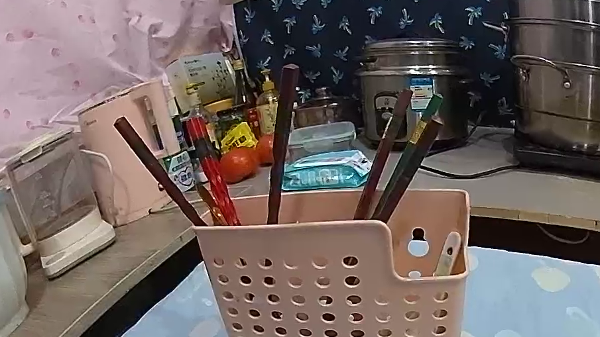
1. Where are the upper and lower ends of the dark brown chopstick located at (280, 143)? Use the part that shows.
(292, 64) and (272, 224)
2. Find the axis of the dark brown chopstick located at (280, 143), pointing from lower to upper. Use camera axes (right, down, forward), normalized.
x=0.11, y=-0.90, z=-0.43
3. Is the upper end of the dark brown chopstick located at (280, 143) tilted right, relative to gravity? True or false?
true
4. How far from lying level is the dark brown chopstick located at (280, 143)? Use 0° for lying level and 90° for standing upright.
71 degrees
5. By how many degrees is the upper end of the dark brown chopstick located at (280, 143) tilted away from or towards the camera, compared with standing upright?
13 degrees towards
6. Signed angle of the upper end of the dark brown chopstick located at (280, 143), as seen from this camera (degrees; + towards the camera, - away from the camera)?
23
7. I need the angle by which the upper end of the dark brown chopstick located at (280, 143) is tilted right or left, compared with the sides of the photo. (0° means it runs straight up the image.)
7 degrees right
